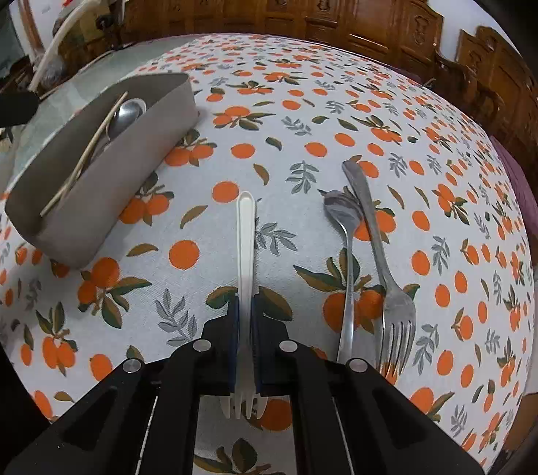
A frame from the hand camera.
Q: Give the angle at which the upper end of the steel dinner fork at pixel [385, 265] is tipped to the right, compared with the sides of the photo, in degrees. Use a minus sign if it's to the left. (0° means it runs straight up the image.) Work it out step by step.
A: Ends: upper [347, 160]; lower [401, 374]
Result: -14
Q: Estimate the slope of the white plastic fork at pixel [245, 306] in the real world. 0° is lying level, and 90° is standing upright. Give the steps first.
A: Ends: lower [244, 419]; upper [245, 191]
Axis, upper to lower (right, down, forward): x=0.05, y=0.87, z=-0.49
Up: x=0.05, y=-0.46, z=-0.89
Result: 2°.
